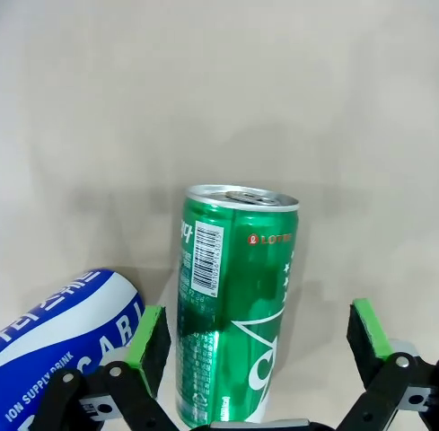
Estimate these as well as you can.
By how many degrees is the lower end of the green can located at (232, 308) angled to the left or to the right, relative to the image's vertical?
4° left
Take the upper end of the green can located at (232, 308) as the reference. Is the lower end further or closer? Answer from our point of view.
Further
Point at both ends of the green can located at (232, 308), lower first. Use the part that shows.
(224, 430) and (242, 185)
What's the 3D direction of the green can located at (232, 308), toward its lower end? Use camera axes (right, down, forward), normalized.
(-0.07, 0.97, 0.22)
